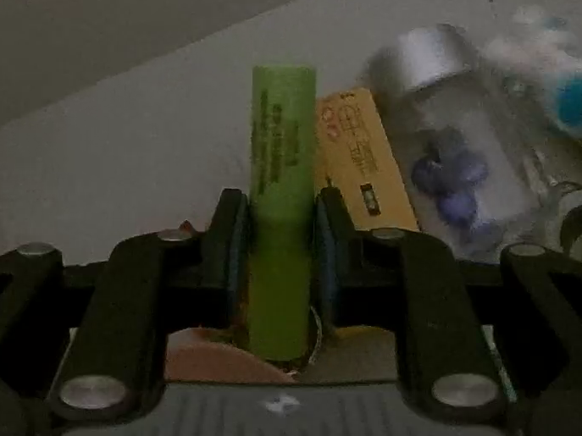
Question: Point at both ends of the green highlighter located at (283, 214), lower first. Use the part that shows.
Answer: (277, 361) and (288, 66)

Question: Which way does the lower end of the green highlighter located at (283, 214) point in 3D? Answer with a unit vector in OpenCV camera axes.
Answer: (-0.04, 0.99, 0.15)

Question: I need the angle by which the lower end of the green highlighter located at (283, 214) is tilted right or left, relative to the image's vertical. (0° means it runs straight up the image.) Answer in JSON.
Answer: {"direction": "left", "degrees": 2}

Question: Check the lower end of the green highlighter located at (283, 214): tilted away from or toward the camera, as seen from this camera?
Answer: Away.

